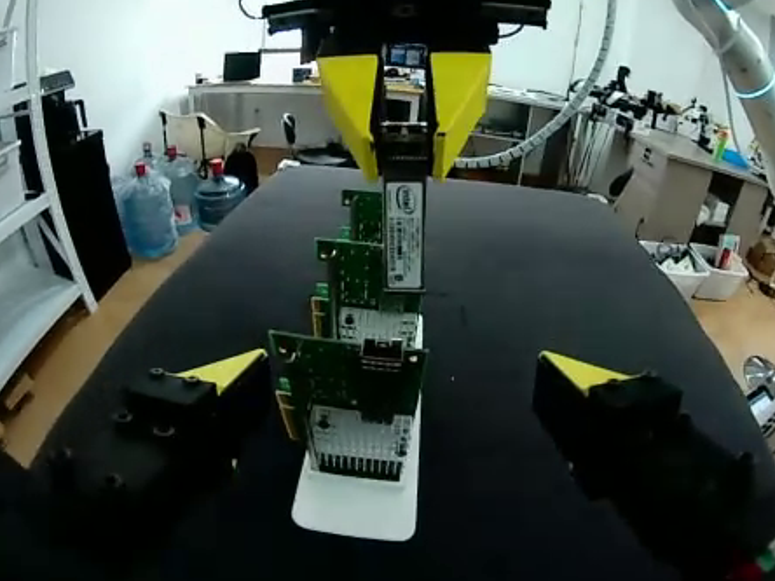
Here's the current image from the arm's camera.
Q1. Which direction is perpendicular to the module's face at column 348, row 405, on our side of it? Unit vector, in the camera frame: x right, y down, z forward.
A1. (-0.10, 0.54, -0.83)

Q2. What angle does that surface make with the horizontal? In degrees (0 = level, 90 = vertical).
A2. 85 deg

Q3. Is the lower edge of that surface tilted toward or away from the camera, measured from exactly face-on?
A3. away

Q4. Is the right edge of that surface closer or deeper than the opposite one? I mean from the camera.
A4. closer

